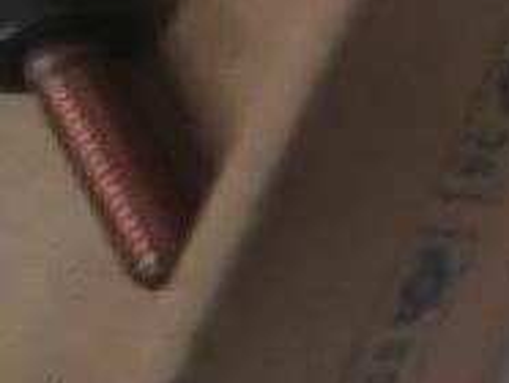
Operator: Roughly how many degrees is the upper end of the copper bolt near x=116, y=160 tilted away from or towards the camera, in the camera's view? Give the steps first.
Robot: Ends: upper x=53, y=40; lower x=177, y=277
Axis, lower to upper (right, down, forward): [-0.43, -0.83, 0.36]
Result: away from the camera by 24°
